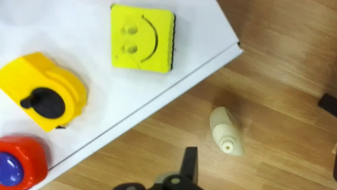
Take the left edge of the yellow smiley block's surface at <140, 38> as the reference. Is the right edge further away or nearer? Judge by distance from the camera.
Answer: Nearer.
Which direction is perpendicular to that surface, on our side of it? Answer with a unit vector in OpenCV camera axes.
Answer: x=-0.22, y=0.17, z=-0.96
